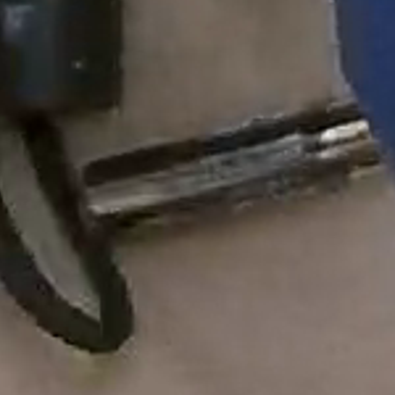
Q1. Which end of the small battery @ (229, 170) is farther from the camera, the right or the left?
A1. Left

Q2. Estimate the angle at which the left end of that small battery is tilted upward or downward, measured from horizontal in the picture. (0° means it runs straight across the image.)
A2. 14° down

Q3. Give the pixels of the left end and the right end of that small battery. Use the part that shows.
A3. (80, 203) and (376, 132)

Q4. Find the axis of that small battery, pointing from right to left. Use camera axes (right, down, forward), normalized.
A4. (-0.93, 0.20, 0.30)

